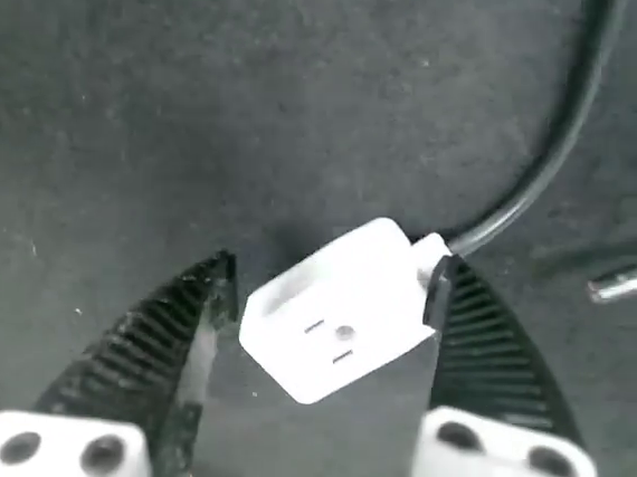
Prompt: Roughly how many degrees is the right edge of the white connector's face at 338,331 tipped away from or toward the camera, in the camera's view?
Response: away by 6°

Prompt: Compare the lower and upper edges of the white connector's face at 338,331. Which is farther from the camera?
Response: lower

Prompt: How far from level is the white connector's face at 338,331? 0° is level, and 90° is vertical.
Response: 5°

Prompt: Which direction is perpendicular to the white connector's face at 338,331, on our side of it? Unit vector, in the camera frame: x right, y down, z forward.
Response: x=0.05, y=0.59, z=-0.80

